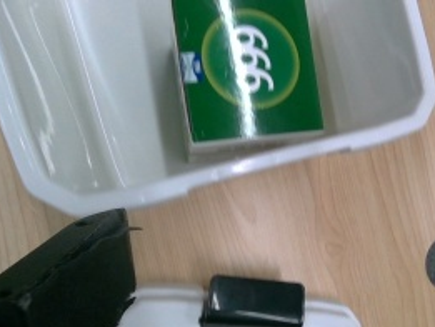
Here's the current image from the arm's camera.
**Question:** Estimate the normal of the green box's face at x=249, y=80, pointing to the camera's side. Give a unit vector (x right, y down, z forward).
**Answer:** [0.08, -0.14, -0.99]

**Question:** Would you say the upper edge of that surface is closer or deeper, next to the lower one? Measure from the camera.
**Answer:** deeper

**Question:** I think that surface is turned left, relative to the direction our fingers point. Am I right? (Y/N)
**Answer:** N

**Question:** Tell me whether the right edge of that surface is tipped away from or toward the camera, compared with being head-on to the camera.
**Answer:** away

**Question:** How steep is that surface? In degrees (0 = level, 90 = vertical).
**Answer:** 2 degrees

